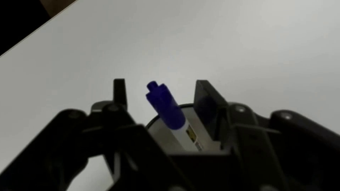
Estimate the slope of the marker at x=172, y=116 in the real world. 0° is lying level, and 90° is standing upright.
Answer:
50 deg.
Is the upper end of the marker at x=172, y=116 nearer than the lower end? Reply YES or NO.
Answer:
YES
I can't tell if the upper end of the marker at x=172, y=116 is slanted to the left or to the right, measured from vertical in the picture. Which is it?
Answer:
Left.
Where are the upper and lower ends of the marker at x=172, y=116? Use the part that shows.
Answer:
x=149, y=82 and x=197, y=152
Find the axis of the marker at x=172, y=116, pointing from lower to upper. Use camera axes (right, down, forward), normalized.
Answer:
(-0.38, -0.61, -0.69)
